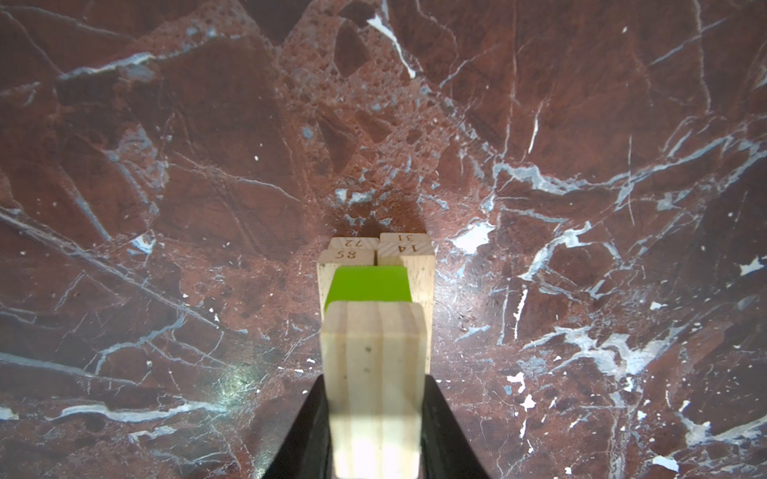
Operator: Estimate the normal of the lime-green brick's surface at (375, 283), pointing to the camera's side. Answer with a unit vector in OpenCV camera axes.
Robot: [0.09, -0.90, -0.44]
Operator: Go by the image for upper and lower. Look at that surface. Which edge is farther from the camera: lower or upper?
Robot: upper
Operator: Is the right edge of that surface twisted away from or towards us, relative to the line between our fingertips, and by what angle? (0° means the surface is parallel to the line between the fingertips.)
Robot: 5 deg away
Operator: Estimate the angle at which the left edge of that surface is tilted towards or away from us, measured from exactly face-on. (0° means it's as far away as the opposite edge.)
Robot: 8 deg towards
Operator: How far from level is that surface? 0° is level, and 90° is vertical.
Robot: 86 deg
